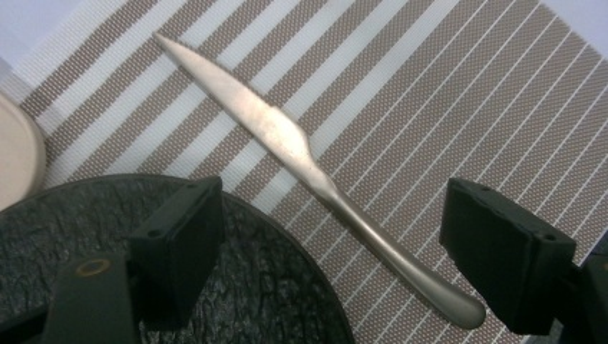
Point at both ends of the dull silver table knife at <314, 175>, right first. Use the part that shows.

<473, 332> and <162, 26>

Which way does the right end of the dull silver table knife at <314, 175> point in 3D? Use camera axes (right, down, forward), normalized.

x=0.71, y=0.70, z=-0.02

